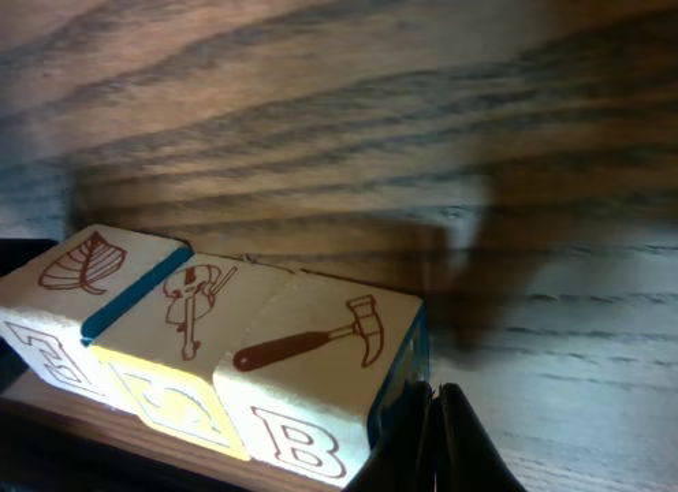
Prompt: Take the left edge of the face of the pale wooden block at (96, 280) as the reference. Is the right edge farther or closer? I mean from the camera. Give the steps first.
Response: Normal (right, down, forward): (-0.14, -0.81, -0.57)
Result: Closer.

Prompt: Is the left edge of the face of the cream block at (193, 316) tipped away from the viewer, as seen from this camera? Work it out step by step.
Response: Normal (right, down, forward): (-0.15, -0.80, -0.57)
Result: Yes.

